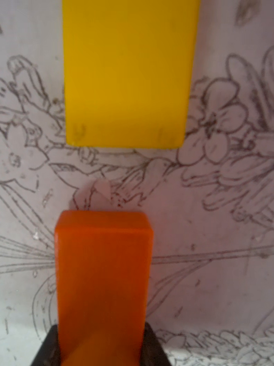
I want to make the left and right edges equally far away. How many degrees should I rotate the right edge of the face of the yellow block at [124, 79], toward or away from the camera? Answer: turn it 1° toward the camera
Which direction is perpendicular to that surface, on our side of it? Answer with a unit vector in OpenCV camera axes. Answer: x=0.07, y=0.24, z=-0.97
